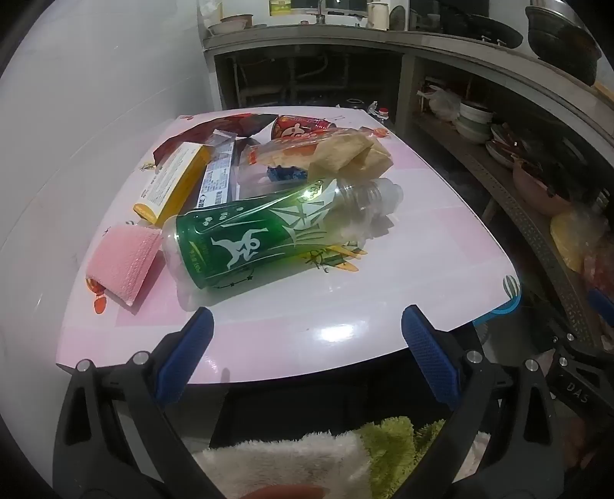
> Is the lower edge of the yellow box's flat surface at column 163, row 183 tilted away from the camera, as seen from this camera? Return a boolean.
false
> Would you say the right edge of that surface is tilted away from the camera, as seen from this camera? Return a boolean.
false
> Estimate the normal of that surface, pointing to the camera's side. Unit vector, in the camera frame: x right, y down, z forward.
x=-0.21, y=-0.28, z=-0.94
